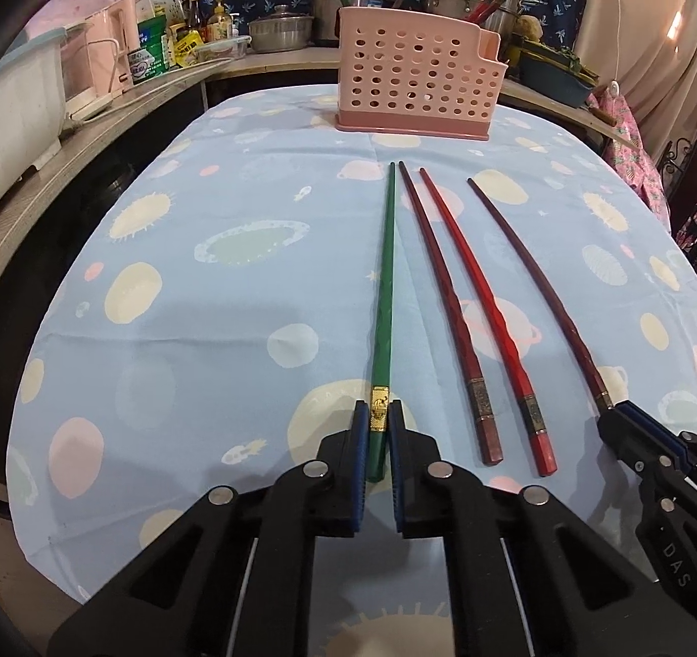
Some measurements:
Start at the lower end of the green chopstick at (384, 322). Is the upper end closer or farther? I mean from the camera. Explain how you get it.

Ends: upper (392, 162); lower (374, 482)
Axis, lower to upper (right, down, forward): [0.11, -0.84, 0.54]
Result: farther

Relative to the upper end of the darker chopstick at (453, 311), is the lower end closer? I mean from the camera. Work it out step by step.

Ends: lower (494, 465); upper (399, 161)
Axis, upper to lower (right, down, forward): [0.07, 0.84, -0.54]
Result: yes

